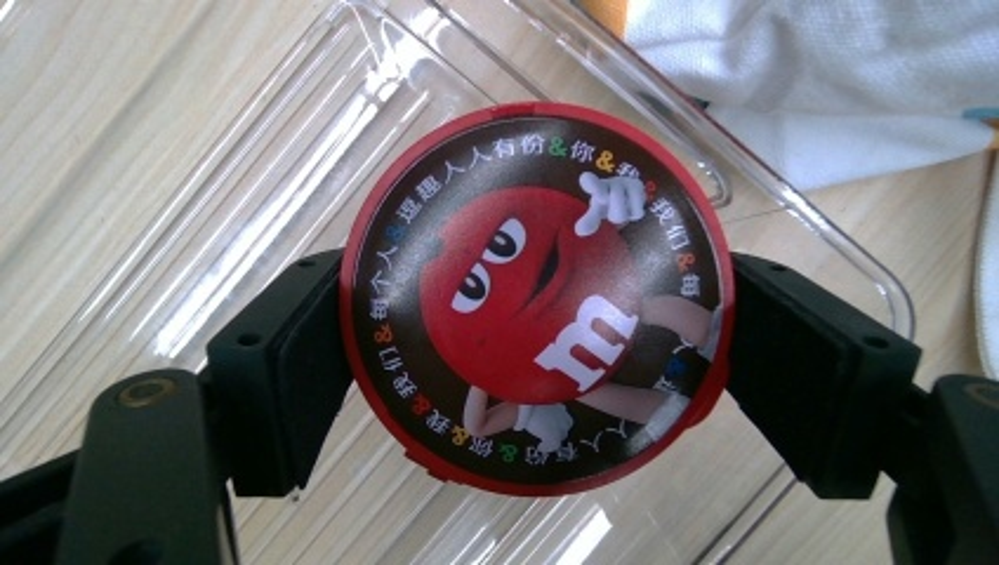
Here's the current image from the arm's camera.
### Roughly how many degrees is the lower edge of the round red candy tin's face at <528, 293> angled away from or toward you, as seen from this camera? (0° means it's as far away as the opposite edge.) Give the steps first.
Normal (right, down, forward): [-0.04, 0.06, -1.00]
Result: away by 5°

